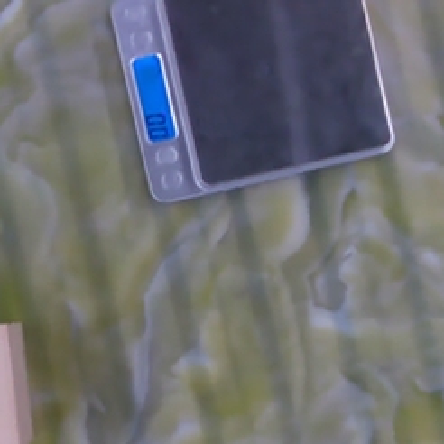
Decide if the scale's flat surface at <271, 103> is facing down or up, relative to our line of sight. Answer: up
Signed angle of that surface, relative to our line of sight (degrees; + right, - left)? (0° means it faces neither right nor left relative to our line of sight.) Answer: 10
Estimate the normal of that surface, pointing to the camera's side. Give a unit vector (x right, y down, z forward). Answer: [0.11, -0.12, -0.99]
